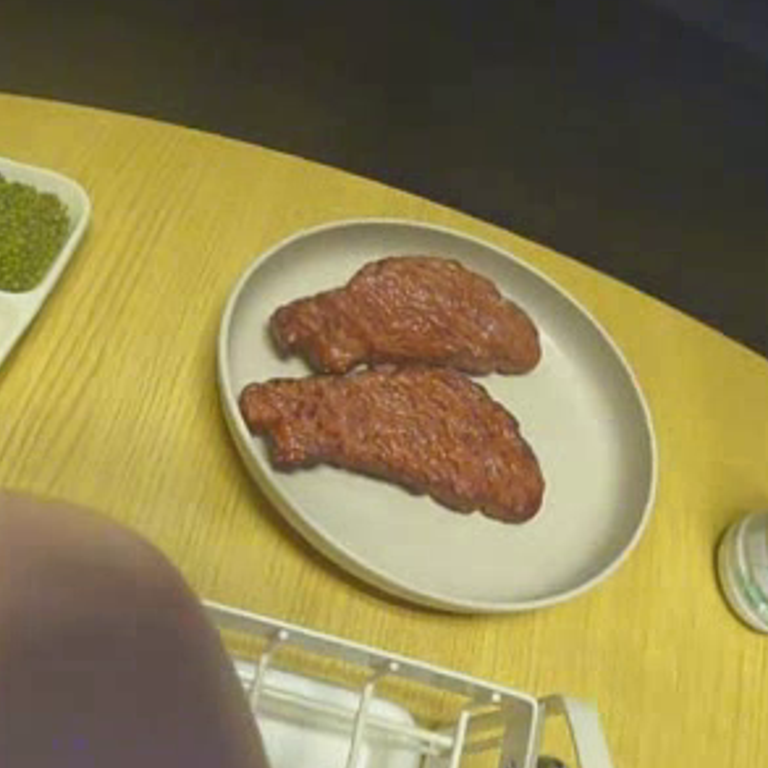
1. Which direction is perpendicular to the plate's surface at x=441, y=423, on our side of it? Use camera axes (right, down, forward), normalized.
x=0.38, y=-0.53, z=-0.76
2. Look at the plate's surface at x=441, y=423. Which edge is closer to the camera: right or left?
Left.
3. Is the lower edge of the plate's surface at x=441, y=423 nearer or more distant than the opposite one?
Nearer.
